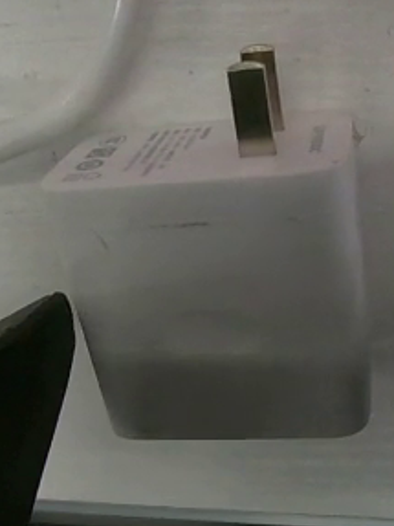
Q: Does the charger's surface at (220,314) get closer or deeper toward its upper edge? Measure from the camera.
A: closer
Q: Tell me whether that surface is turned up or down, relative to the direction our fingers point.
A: up
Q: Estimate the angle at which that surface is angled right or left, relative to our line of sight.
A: left by 12°
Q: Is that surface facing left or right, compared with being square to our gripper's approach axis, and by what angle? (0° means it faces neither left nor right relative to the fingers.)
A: left by 7°
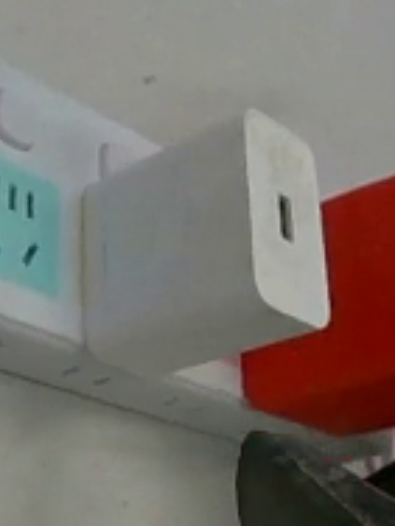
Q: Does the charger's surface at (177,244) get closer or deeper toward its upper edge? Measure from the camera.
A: deeper
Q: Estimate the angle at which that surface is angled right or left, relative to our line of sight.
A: left by 39°
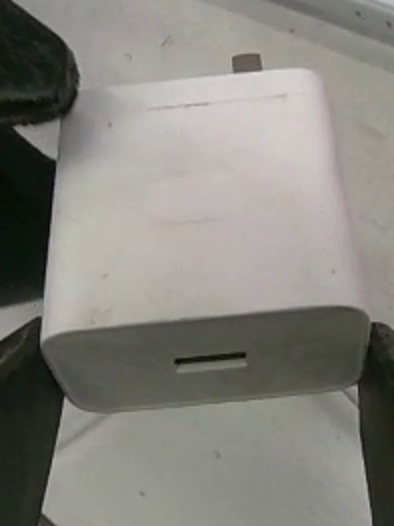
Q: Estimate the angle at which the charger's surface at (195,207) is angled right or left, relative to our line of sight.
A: left by 8°
